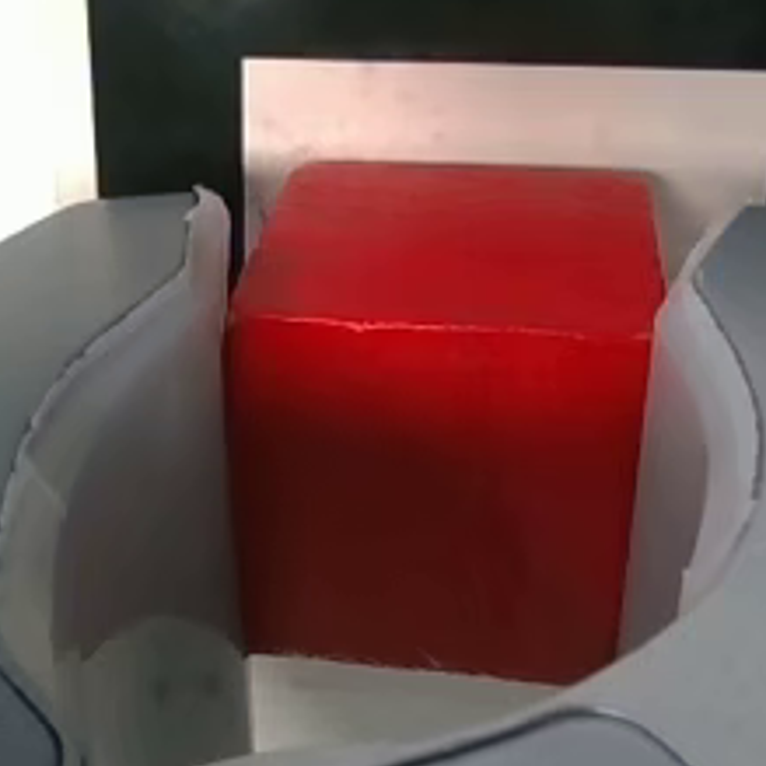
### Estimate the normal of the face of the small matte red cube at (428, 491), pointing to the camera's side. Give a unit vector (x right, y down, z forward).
x=-0.11, y=0.36, z=-0.92

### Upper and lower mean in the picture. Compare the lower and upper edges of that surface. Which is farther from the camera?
lower

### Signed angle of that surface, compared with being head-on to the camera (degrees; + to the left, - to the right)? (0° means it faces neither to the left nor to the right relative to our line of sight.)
5

